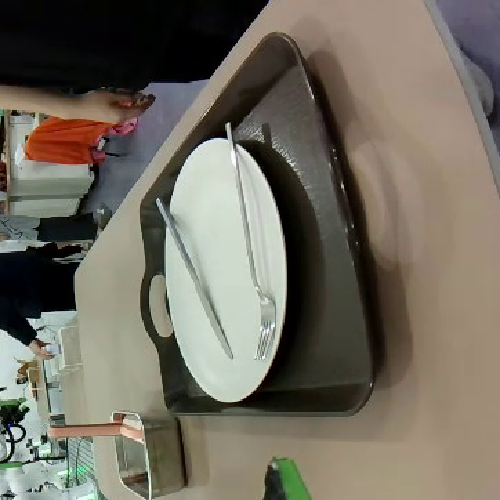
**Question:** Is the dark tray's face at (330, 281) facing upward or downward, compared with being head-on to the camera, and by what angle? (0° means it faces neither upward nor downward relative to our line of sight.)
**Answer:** Downward by 2 degrees

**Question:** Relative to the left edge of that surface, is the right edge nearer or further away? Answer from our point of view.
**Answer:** Nearer

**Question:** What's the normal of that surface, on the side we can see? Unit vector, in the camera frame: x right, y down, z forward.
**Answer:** (-0.81, 0.00, -0.59)

